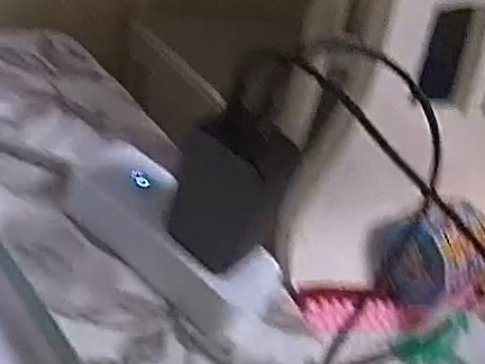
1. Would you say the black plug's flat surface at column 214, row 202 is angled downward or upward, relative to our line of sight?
Downward.
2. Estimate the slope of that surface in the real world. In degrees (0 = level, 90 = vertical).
87 degrees.
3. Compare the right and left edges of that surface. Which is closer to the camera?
The right edge.
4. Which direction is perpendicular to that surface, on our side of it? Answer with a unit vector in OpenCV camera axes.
x=-0.51, y=0.37, z=-0.78
